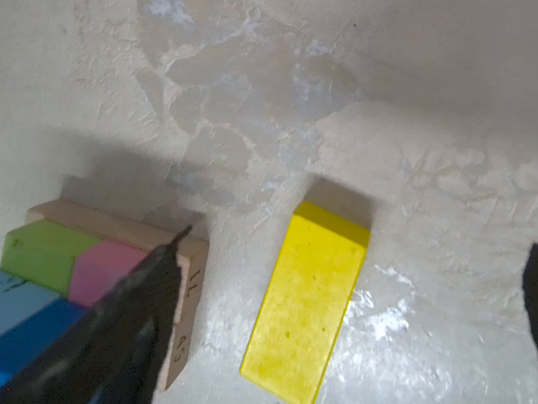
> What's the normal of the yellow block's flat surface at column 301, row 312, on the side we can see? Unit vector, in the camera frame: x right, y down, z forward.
x=-0.36, y=0.29, z=-0.89
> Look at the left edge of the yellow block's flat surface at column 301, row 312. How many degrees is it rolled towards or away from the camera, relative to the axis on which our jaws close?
Away by 10°
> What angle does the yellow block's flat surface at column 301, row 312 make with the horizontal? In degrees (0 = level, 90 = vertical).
1°
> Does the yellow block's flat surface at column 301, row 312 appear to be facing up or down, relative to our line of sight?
Down
